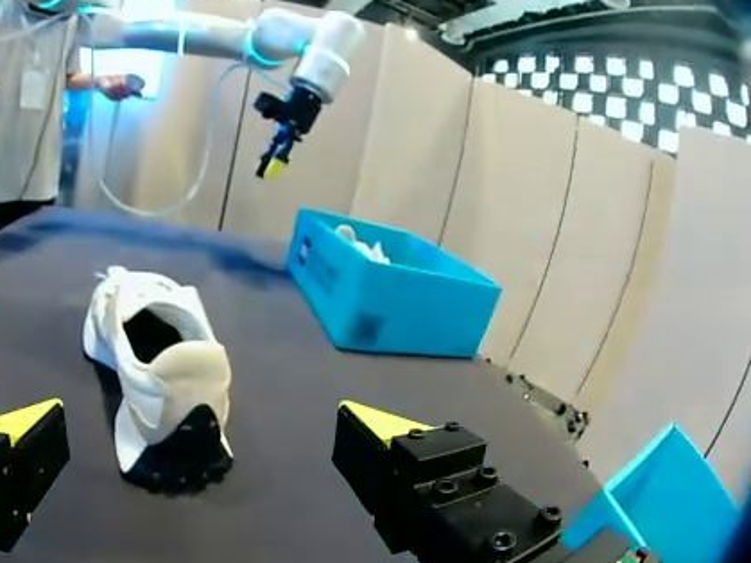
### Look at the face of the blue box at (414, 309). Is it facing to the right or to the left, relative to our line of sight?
Right.

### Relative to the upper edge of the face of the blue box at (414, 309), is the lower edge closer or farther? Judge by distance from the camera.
Farther.

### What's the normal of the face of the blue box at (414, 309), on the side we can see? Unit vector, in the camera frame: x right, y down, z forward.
(0.43, 0.37, -0.82)

